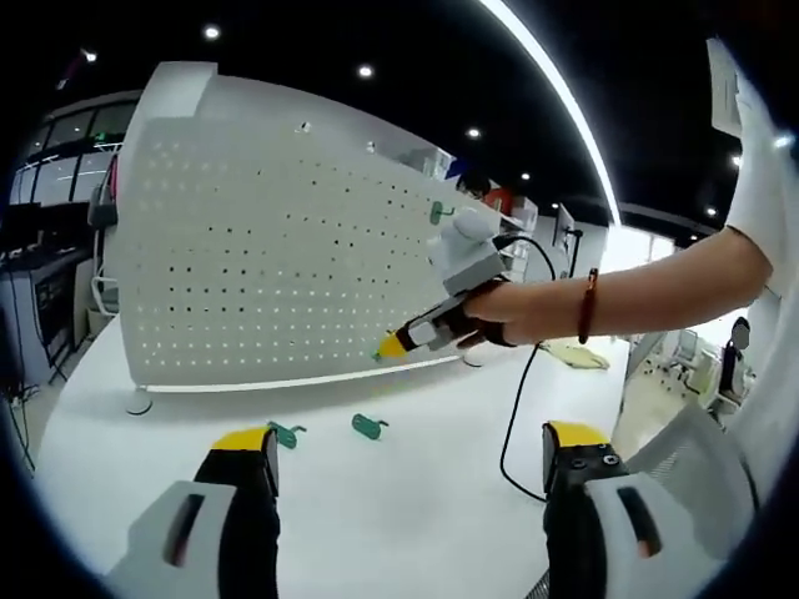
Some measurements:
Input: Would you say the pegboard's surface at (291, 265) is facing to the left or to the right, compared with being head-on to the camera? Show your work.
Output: Normal (right, down, forward): [0.59, 0.28, -0.76]
Result: to the right
